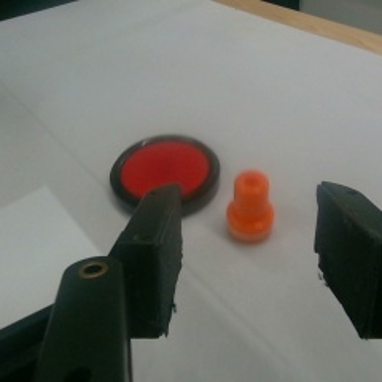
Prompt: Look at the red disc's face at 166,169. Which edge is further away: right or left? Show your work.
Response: Normal (right, down, forward): (-0.09, -0.70, -0.71)
Result: Left.

